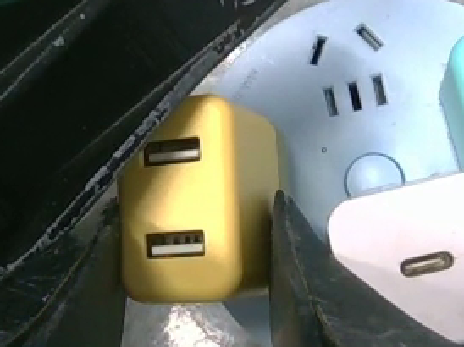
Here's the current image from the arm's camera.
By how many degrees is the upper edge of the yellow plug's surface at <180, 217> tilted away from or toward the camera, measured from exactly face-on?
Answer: away from the camera by 1°
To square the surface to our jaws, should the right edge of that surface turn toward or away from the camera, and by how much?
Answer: turn it away from the camera by 12°
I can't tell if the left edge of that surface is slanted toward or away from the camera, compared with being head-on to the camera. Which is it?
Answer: away from the camera
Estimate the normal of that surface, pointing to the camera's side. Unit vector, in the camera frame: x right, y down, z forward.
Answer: x=-0.21, y=-0.09, z=-0.97
